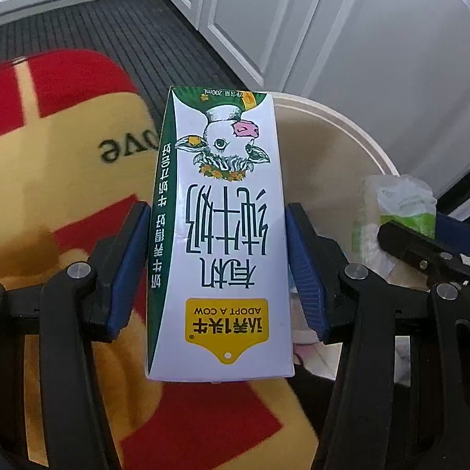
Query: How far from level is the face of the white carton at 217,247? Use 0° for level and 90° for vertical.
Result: 6°.
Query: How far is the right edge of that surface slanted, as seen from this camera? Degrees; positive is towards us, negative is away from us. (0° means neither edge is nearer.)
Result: -8
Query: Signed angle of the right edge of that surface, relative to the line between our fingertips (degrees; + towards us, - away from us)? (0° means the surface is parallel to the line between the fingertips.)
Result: -6
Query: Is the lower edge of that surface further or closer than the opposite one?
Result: Closer.
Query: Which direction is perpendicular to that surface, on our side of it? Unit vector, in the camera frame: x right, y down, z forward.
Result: x=0.18, y=-0.26, z=-0.95
